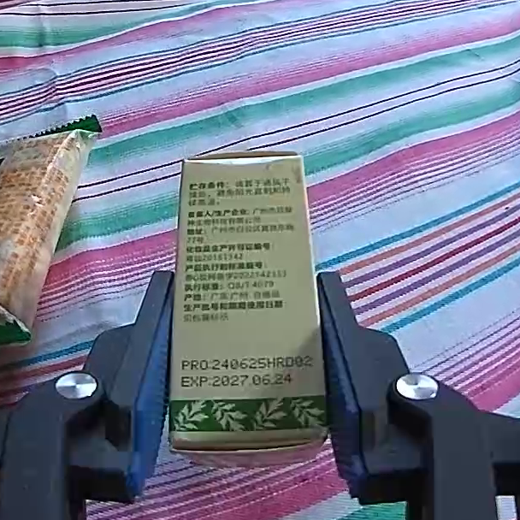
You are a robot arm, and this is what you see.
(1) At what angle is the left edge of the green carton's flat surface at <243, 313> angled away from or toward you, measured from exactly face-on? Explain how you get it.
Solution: Normal (right, down, forward): (-0.04, -0.49, -0.87)
Result: away by 4 degrees
